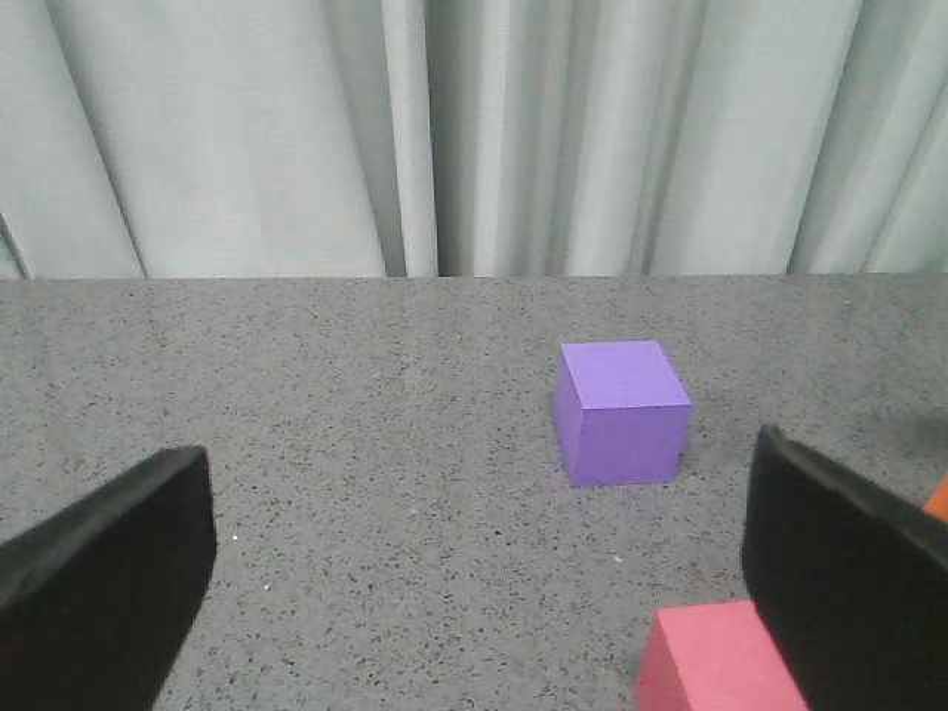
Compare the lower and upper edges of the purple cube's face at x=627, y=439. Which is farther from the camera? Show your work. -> Normal (right, down, forward): [0.09, 0.60, -0.80]
Result: Lower
